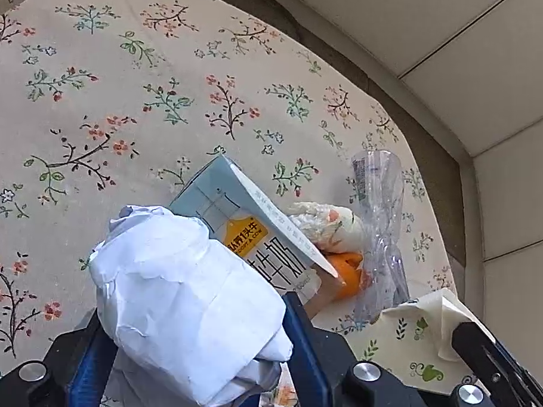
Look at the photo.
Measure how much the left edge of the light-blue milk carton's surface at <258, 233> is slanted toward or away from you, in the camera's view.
toward by 5 deg
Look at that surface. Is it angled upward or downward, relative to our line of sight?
down
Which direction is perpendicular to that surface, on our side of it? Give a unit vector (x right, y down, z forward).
[0.12, 0.10, -0.99]
